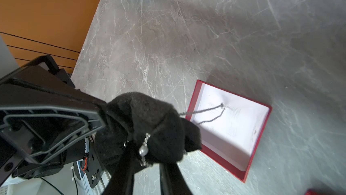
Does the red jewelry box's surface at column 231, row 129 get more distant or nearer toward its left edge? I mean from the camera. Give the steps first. Normal (right, down, forward): x=-0.50, y=0.00, z=-0.87
Result: More distant
